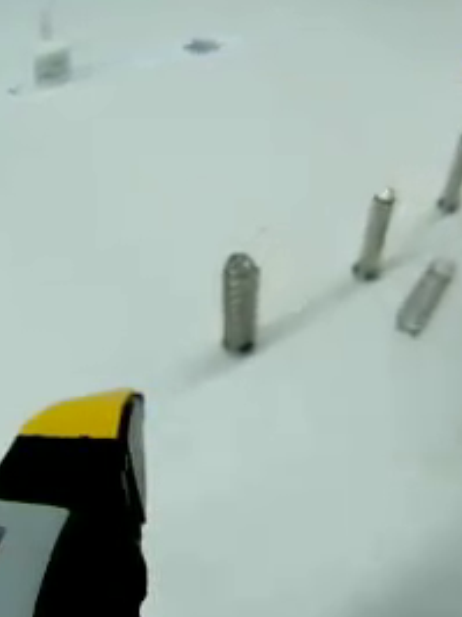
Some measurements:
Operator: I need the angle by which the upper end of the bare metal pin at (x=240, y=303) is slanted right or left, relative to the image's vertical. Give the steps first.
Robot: Ends: upper (x=241, y=253); lower (x=240, y=353)
Result: right by 1°
